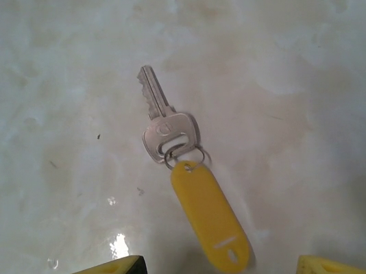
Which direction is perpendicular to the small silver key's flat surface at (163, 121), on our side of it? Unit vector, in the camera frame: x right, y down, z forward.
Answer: [-0.23, -0.38, -0.90]
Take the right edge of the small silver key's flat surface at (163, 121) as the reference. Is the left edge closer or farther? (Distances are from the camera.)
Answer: Farther
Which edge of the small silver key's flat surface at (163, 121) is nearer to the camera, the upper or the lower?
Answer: Lower
